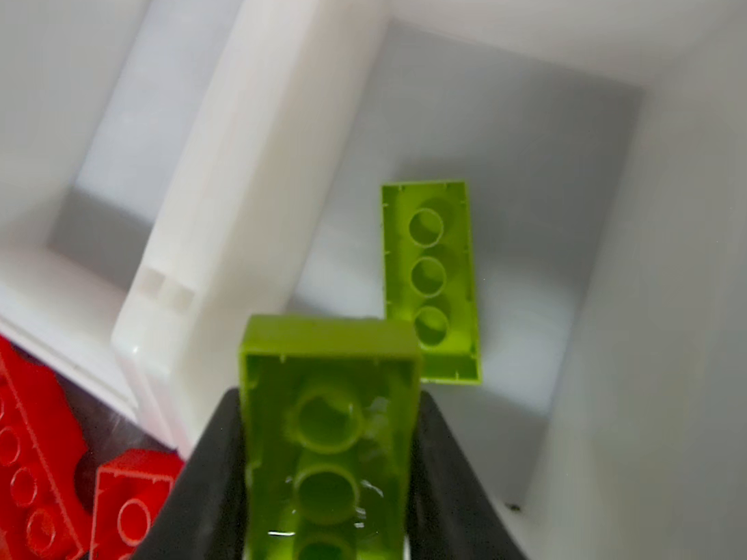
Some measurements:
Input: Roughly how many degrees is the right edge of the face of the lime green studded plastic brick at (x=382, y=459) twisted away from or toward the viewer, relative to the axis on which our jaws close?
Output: 3 deg toward
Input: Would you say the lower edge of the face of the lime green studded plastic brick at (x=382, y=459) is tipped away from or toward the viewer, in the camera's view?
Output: away
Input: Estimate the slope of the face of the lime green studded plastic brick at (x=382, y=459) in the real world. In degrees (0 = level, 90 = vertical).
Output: 21 deg
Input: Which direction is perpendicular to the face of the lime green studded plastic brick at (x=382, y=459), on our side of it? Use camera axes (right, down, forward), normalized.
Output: [0.06, 0.33, -0.94]
